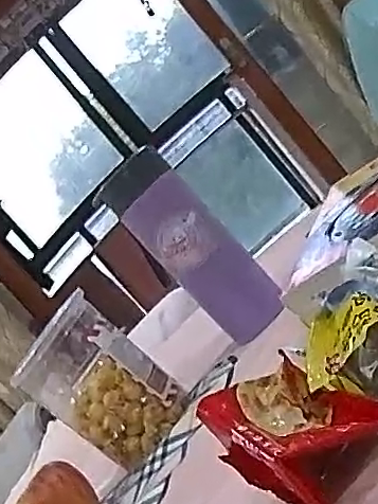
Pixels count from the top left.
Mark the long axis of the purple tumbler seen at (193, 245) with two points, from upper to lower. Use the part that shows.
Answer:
(121, 164) and (267, 325)
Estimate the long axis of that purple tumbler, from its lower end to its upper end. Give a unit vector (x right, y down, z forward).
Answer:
(-0.69, -0.73, -0.04)
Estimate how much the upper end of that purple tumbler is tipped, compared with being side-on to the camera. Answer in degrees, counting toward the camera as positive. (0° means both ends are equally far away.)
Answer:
2
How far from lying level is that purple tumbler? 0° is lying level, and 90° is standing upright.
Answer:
88°
